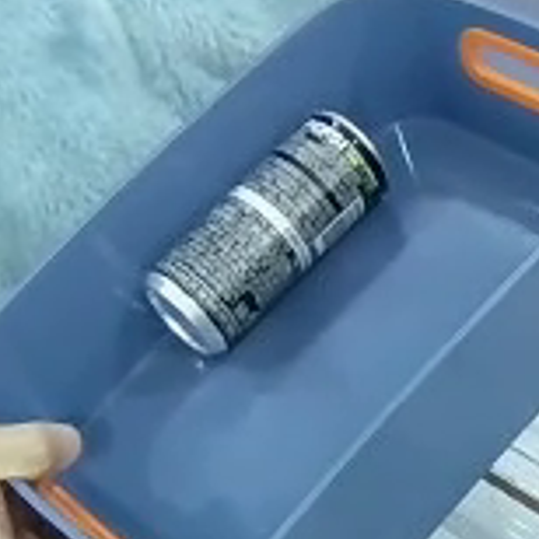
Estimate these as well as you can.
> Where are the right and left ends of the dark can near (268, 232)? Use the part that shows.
(367, 140) and (172, 326)
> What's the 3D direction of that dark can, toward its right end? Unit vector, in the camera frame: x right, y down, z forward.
x=0.69, y=-0.68, z=0.26
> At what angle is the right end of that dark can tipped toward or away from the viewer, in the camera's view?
Away by 16°
